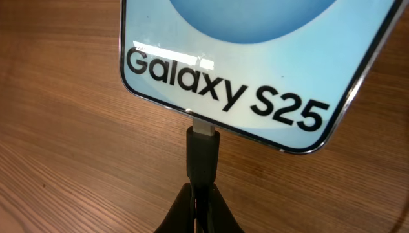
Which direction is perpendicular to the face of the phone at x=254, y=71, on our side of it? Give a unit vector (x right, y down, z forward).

[-0.34, 0.28, -0.90]

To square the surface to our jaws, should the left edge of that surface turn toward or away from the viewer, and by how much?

Turn it 20° toward the viewer.

